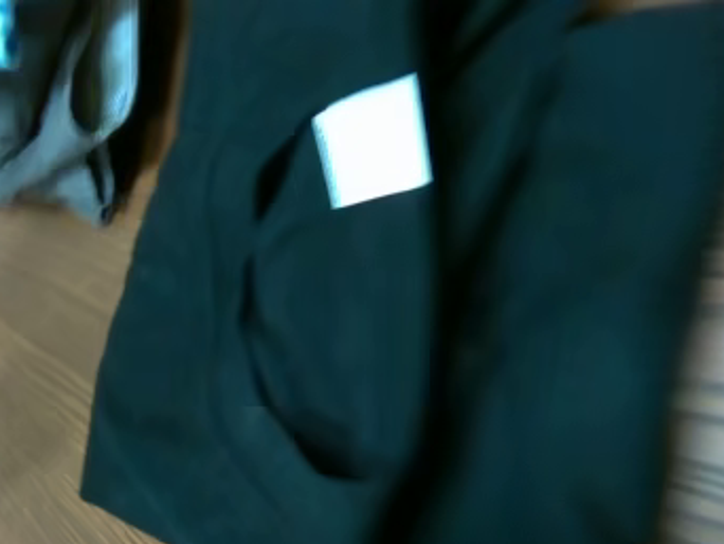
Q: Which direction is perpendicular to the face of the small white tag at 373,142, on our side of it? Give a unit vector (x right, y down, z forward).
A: [-0.63, -0.17, -0.76]
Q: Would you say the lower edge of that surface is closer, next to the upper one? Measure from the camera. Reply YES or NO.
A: YES
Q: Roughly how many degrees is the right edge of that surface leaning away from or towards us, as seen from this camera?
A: 41 degrees towards us
